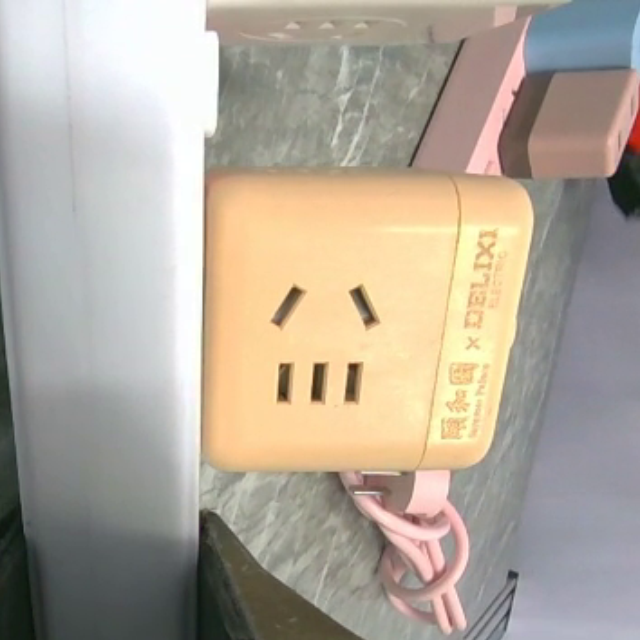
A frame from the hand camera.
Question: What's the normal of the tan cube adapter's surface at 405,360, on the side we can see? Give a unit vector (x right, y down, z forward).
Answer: (0.24, 0.21, -0.95)

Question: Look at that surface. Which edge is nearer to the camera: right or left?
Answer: The left edge

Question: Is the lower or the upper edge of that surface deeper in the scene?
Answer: The lower edge

